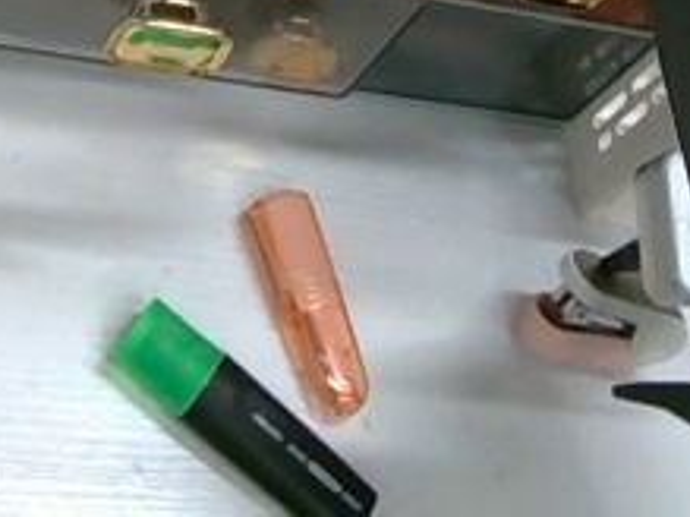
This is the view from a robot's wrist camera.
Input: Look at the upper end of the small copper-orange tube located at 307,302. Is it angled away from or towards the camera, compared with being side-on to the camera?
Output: Away.
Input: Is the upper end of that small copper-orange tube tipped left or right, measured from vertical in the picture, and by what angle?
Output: 19° left.
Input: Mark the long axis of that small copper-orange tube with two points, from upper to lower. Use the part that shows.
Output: 269,195 and 346,416
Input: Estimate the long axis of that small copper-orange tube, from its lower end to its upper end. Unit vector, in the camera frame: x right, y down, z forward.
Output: x=-0.36, y=-0.91, z=0.19
